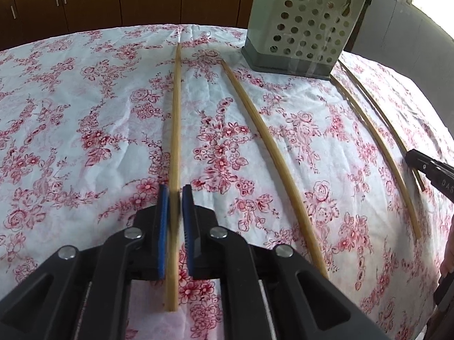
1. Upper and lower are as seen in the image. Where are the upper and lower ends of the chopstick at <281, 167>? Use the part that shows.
<221, 60> and <322, 280>
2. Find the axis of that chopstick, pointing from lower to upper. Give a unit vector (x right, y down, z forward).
(-0.30, -0.85, 0.43)
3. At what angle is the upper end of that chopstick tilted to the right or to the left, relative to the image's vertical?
25° to the left
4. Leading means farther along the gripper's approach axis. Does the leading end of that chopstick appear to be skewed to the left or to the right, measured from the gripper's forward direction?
to the left
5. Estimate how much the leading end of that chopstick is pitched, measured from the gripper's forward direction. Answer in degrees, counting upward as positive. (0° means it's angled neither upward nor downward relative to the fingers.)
37
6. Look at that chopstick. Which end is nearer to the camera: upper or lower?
the lower end
